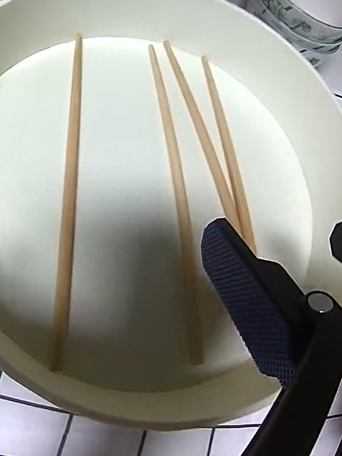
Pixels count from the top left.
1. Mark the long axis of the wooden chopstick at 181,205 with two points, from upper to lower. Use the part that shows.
150,45 and 197,365
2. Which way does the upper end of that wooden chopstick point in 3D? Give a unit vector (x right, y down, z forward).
[-0.13, -0.95, 0.27]
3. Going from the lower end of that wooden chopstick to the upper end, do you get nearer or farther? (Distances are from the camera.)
Farther.
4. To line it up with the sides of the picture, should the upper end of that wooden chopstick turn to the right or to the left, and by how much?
Turn it to the right by 8°.
